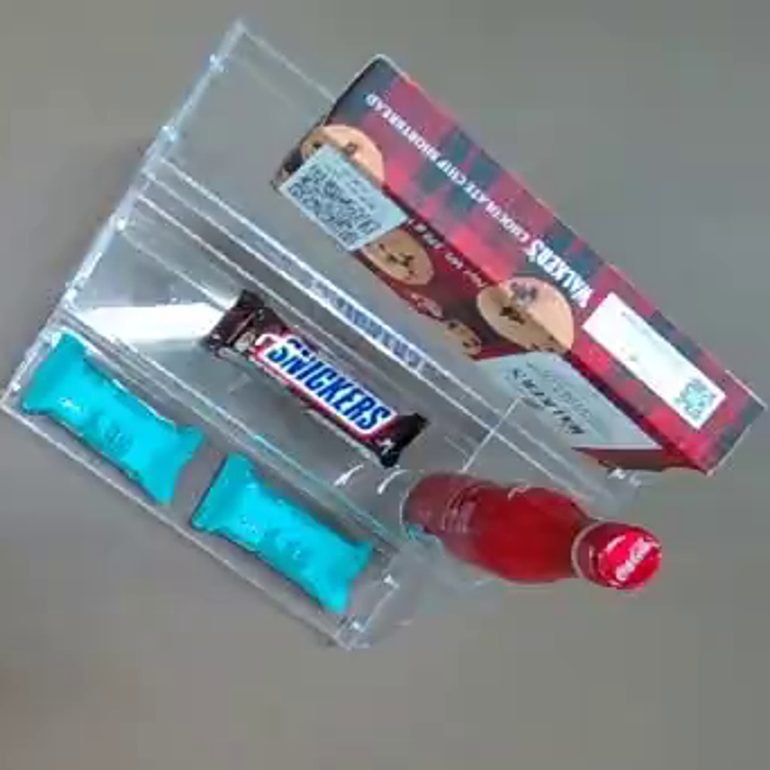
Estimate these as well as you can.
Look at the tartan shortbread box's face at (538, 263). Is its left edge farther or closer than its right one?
closer
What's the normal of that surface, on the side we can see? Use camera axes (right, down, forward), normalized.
[0.36, -0.03, -0.93]
